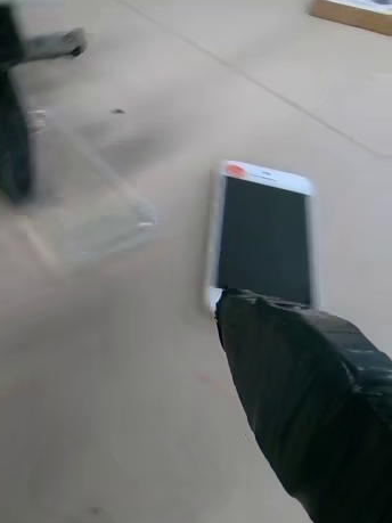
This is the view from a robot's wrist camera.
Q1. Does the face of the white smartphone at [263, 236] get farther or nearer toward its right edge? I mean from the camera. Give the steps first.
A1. Normal (right, down, forward): x=0.29, y=-0.59, z=-0.75
Result: Farther

